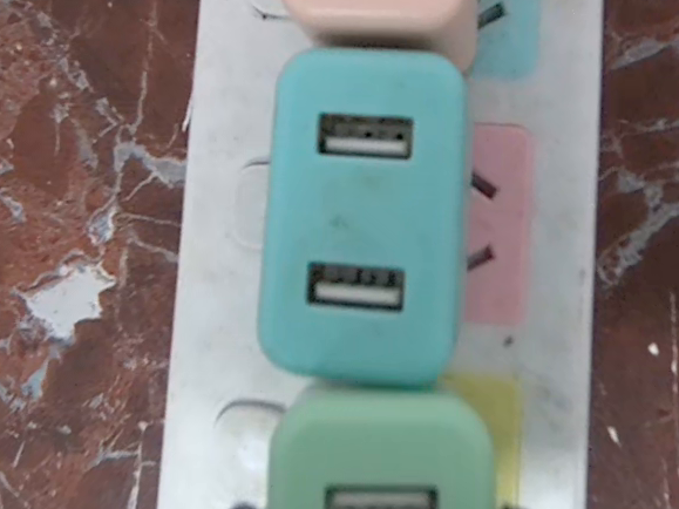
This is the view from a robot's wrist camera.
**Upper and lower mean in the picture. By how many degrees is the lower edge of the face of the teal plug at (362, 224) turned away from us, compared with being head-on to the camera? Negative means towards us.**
1

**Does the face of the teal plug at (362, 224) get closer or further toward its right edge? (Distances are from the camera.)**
closer

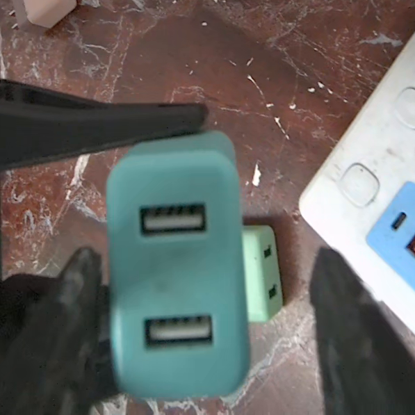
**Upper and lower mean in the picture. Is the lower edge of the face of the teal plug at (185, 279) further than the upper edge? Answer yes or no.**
yes

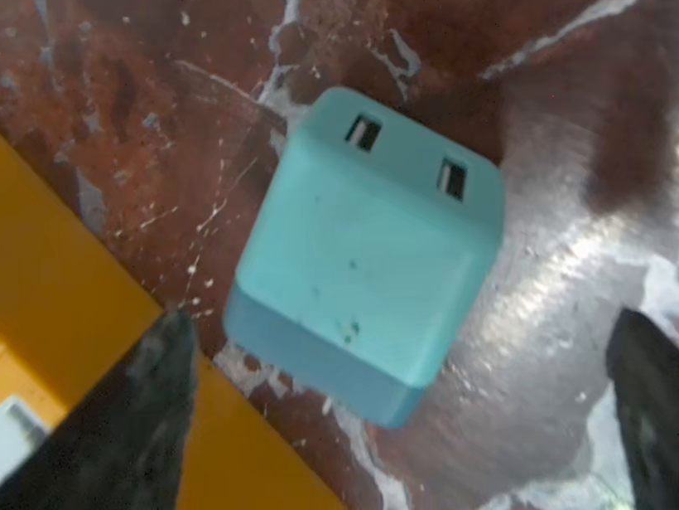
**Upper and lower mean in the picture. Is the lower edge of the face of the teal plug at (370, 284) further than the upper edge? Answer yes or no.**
yes

